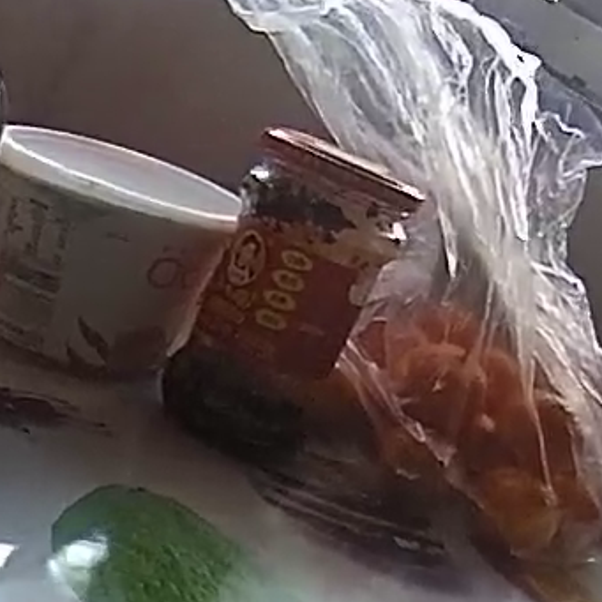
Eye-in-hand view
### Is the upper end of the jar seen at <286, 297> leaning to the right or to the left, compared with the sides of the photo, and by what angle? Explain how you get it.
Ends: upper <354, 154>; lower <218, 443>
Result: 25° right.

